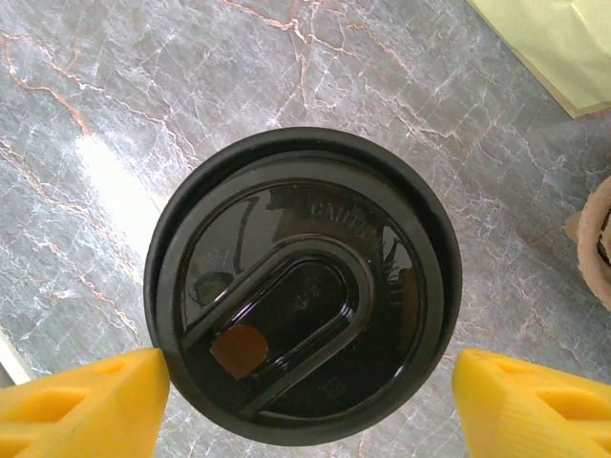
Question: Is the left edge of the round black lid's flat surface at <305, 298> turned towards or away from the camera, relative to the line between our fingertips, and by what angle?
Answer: 0 degrees

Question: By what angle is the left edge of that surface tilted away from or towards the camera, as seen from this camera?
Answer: 1 degree away from the camera

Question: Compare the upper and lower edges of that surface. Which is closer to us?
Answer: The upper edge

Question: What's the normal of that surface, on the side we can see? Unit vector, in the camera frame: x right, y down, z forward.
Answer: [-0.01, 0.13, -0.99]

